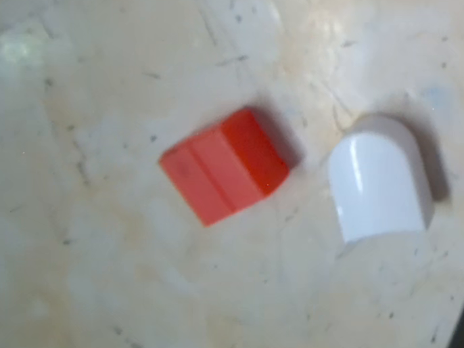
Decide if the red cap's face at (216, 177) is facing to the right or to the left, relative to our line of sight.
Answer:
To the left.
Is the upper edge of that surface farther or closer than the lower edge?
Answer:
Closer.
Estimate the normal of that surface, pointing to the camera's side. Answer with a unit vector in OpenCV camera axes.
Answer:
x=-0.50, y=0.52, z=-0.69
